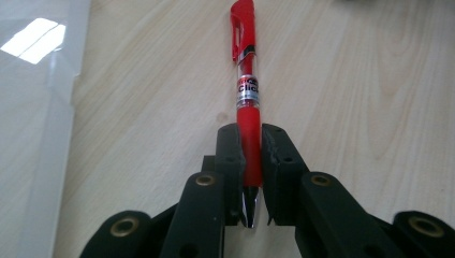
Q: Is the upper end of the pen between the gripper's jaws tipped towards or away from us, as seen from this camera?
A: Away from us
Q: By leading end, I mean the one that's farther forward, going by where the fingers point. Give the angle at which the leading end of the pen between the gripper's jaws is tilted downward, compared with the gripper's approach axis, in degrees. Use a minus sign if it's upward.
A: -49
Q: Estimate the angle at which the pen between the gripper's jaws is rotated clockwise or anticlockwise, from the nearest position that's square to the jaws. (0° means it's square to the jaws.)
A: 3 deg anticlockwise
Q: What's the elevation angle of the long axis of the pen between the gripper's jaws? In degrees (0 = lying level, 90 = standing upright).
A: 2 deg
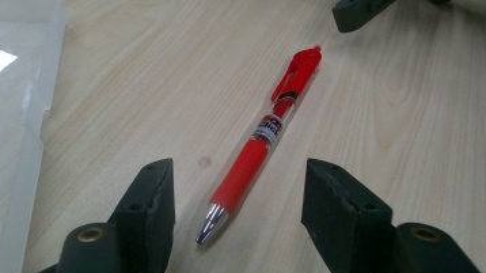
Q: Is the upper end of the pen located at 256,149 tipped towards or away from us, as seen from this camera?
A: Away from us
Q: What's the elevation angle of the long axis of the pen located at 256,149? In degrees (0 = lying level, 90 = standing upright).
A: 1 deg
